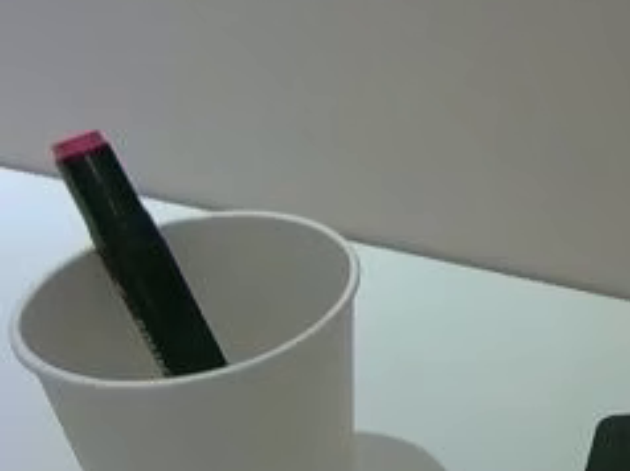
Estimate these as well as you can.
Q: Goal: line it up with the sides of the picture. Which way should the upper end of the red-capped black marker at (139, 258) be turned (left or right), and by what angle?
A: Turn it 28 deg right.
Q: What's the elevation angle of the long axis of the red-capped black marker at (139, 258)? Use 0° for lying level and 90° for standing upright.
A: 62 deg.
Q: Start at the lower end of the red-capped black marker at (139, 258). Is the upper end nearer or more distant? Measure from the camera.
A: Nearer.
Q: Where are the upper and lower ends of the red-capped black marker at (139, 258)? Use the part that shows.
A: (74, 137) and (201, 375)
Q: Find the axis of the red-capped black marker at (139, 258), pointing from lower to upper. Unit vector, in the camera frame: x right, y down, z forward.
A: [-0.39, -0.89, -0.24]
